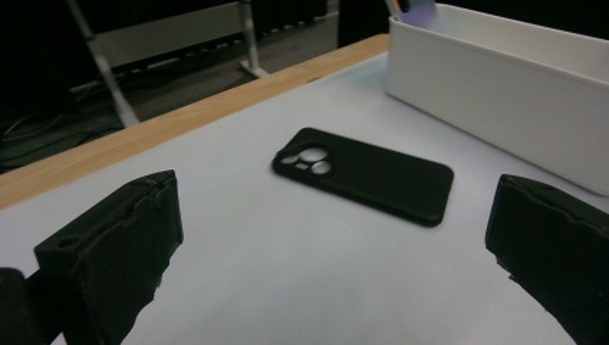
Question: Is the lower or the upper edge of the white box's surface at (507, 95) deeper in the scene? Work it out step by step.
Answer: Normal (right, down, forward): (-0.78, 0.48, -0.41)
Result: Lower.

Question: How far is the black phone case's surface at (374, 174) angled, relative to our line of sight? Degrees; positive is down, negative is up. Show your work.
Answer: Normal (right, down, forward): (-0.02, -0.73, -0.69)
Result: -47

